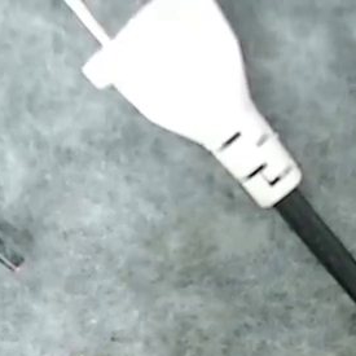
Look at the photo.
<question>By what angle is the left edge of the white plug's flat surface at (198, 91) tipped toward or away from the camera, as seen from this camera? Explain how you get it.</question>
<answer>Normal (right, down, forward): [0.12, 0.33, -0.94]
Result: Toward the camera by 9°</answer>
